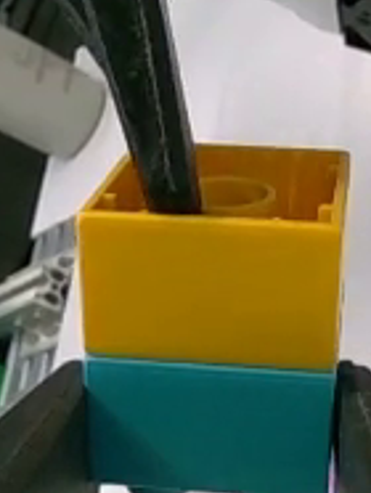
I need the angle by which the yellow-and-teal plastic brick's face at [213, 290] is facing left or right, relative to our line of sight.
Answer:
11° left
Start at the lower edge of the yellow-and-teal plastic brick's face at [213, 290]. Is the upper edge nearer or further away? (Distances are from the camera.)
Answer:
Nearer
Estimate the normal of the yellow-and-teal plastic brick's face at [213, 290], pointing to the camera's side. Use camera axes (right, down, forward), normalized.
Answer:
(-0.20, 0.38, -0.90)
